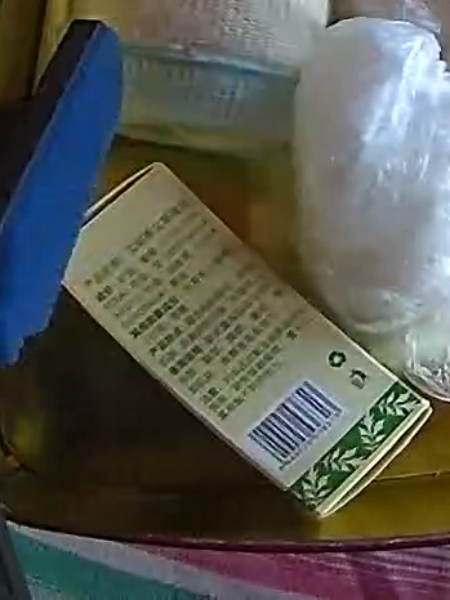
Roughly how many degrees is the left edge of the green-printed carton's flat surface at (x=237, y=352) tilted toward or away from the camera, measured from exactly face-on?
Toward the camera by 4 deg
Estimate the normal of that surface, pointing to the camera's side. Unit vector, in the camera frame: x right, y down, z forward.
[0.06, -0.04, -1.00]
